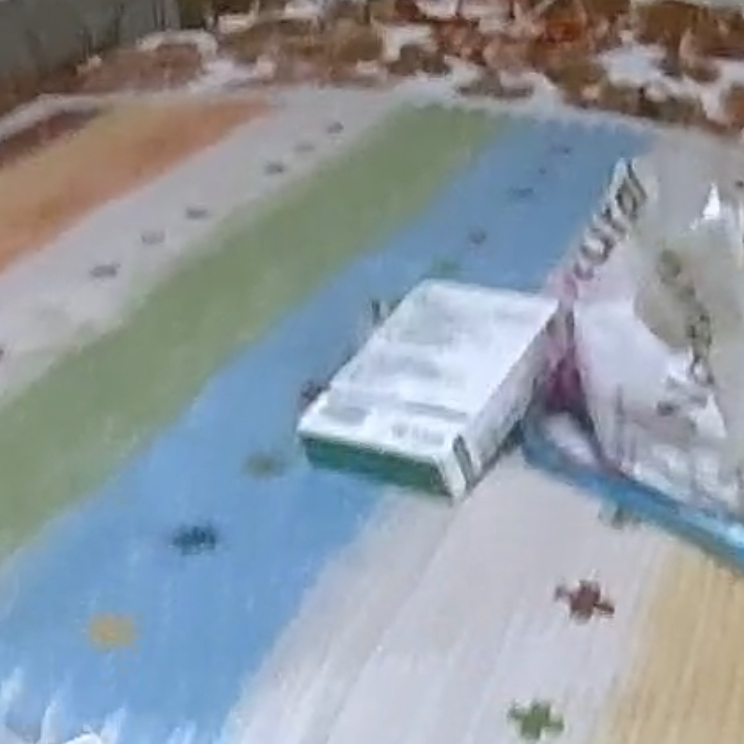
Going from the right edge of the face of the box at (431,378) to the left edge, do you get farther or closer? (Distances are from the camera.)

Farther

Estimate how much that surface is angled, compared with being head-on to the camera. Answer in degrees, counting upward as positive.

51

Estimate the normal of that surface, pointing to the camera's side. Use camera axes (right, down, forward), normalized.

(-0.31, -0.74, -0.59)

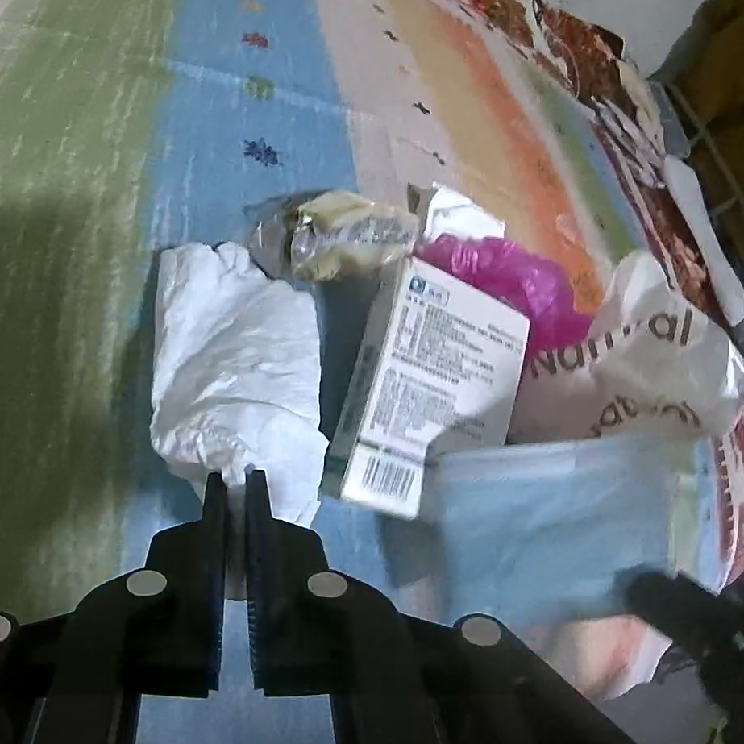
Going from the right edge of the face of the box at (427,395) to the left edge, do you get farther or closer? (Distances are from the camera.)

Closer

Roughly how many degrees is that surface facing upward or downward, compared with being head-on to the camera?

Upward by 1°

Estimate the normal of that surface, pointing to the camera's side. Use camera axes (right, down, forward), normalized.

(0.44, -0.07, -0.90)

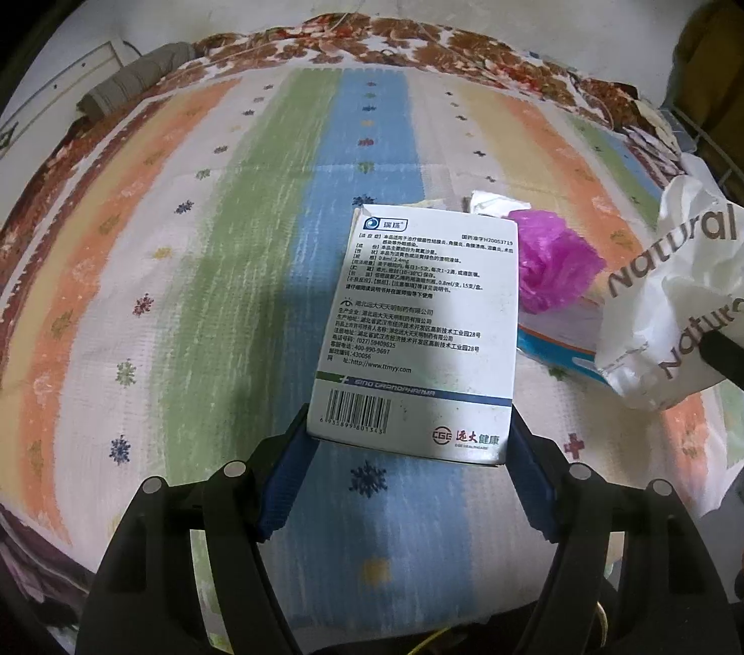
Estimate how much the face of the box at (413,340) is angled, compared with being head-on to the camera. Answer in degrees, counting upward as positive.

16

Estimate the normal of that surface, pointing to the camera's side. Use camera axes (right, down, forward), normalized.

(-0.16, -0.32, -0.93)

